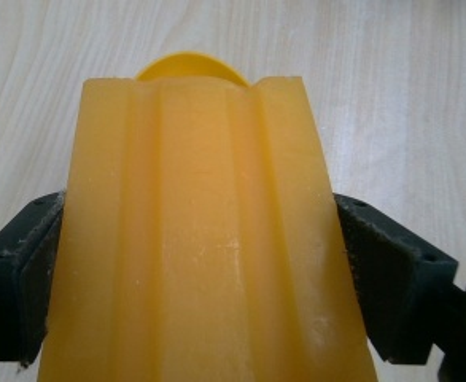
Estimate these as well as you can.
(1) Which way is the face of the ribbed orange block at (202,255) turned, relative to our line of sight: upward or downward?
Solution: up
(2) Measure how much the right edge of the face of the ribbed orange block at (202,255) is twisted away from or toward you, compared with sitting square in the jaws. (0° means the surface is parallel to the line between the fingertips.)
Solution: 1 degree toward
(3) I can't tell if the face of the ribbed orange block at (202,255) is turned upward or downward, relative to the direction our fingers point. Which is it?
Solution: up
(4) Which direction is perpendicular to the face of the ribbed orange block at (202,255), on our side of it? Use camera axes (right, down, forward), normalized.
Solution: x=0.17, y=-0.39, z=-0.91
